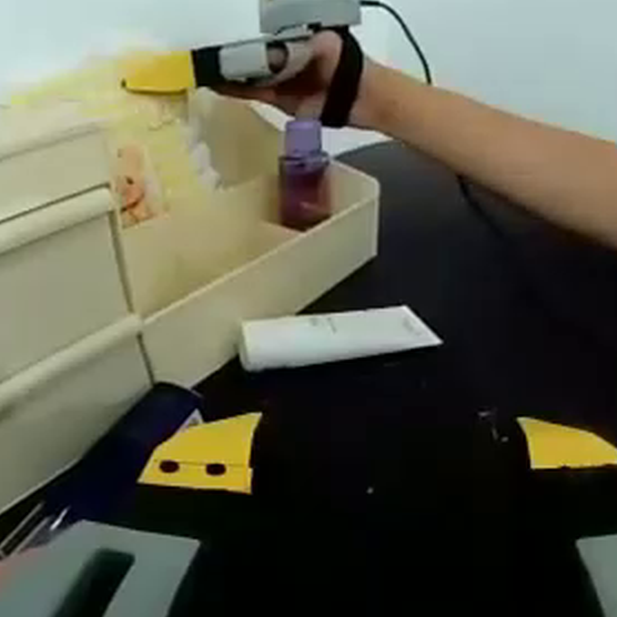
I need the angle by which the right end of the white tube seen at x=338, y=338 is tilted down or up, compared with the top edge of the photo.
up by 7°

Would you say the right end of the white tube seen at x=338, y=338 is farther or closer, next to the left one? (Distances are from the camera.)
farther

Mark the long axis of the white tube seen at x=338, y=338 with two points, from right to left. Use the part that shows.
x=438, y=324 and x=238, y=348

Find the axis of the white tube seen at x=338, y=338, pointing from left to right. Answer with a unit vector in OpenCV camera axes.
(0.92, -0.08, 0.37)

